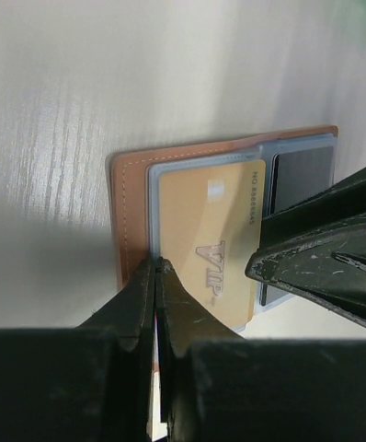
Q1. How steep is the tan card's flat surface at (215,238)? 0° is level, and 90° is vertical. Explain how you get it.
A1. Normal (right, down, forward): (0.55, 0.24, -0.80)
Up: (0.66, 0.26, -0.71)
Result: 8°.

